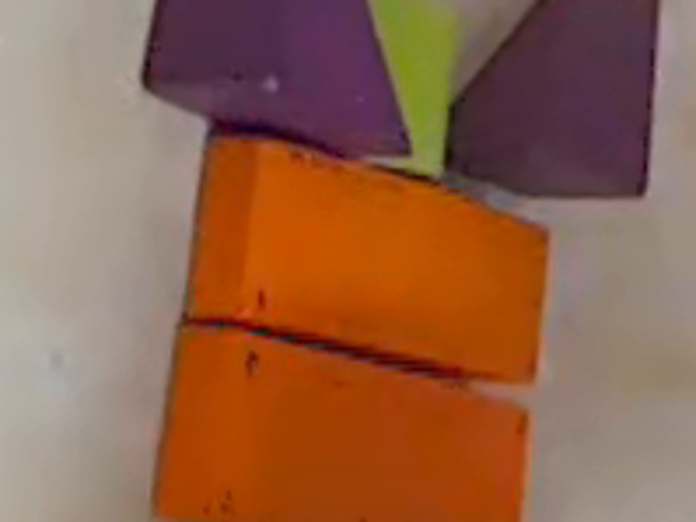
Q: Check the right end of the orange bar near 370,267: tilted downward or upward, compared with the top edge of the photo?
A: down
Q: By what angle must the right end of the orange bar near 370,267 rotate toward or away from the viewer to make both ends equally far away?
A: turn it toward the viewer by 51°
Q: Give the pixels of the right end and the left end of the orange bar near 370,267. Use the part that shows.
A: 552,315 and 189,219
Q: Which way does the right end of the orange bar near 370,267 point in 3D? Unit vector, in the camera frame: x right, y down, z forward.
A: (0.62, 0.15, 0.77)
